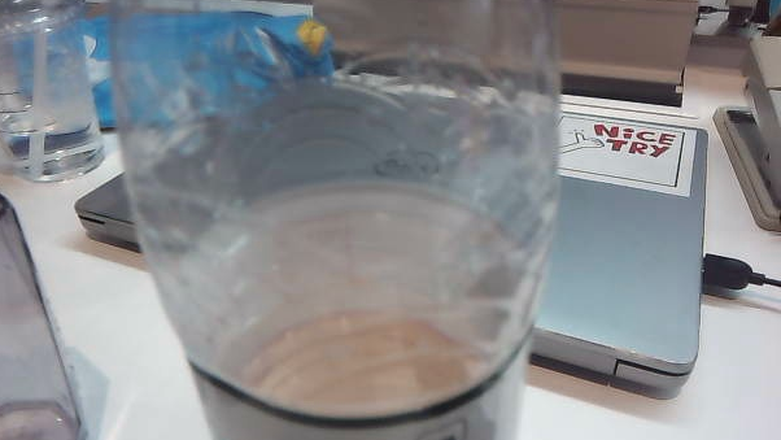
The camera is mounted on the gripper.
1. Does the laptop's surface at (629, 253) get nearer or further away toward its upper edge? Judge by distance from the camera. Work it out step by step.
Normal (right, down, forward): (-0.02, -0.84, -0.54)
Result: further away
